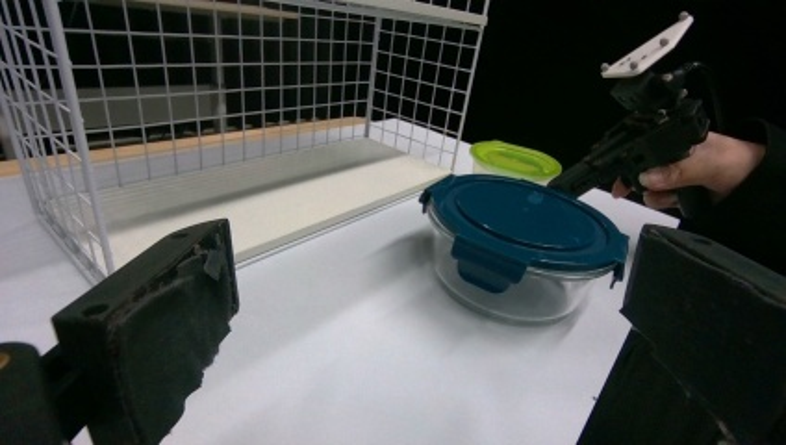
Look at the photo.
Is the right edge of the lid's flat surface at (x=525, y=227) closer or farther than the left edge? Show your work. Normal (right, down, forward): [0.13, -0.85, -0.50]
Result: Farther.
